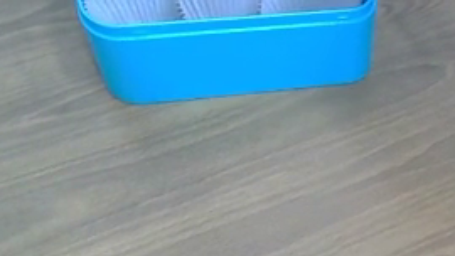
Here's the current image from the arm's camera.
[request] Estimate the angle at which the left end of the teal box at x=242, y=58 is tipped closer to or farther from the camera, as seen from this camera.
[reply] closer to the camera by 7 degrees
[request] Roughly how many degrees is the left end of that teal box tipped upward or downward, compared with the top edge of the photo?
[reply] downward by 3 degrees
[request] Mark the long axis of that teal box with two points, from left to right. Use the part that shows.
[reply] x=92, y=65 and x=380, y=52
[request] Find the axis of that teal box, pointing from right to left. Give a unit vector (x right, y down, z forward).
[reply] [-0.99, 0.13, -0.09]
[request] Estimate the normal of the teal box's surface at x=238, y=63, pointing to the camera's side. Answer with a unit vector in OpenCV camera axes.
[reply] [0.16, 0.71, -0.69]
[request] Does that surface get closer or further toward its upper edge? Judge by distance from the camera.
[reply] closer
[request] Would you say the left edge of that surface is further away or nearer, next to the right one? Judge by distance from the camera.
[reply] nearer
